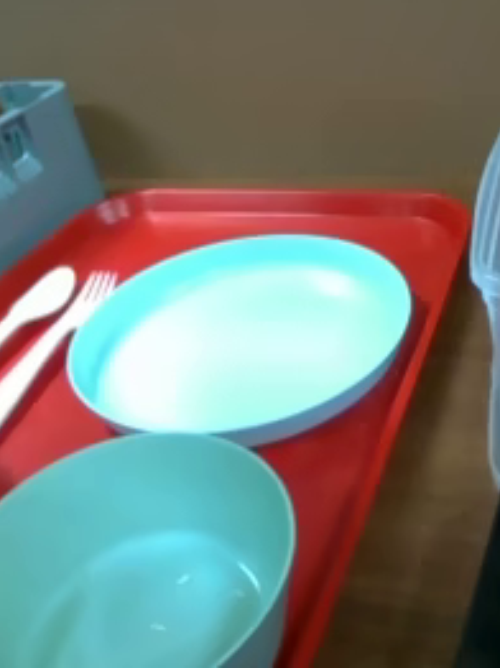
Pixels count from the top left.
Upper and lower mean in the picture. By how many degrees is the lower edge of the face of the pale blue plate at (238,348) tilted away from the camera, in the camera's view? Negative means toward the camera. -55
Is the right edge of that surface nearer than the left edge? yes
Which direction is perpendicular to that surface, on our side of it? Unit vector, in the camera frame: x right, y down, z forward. x=-0.18, y=-0.81, z=-0.56
